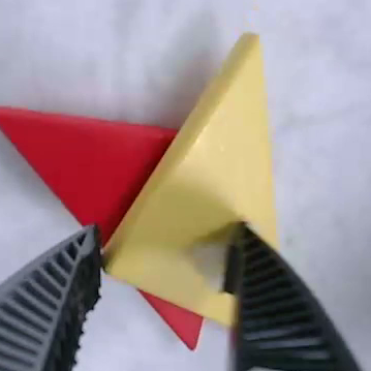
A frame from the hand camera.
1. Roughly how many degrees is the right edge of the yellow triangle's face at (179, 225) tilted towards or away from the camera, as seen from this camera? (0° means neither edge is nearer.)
18° away
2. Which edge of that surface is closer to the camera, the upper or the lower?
upper
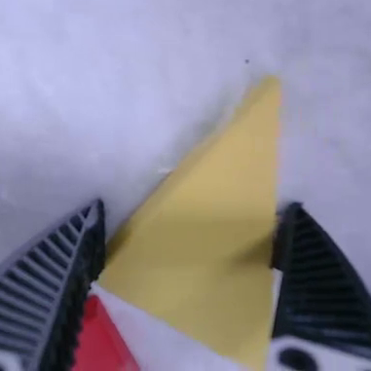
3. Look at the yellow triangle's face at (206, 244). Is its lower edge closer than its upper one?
no
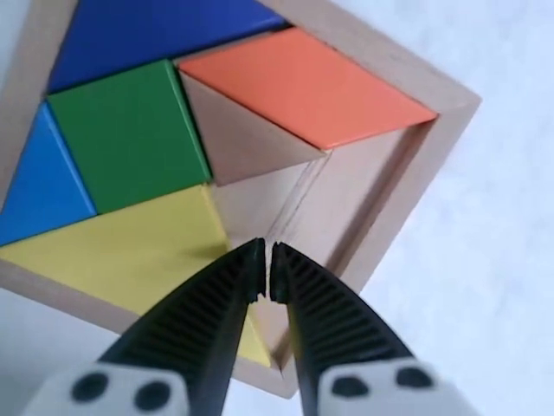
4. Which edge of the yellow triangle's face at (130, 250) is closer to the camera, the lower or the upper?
upper
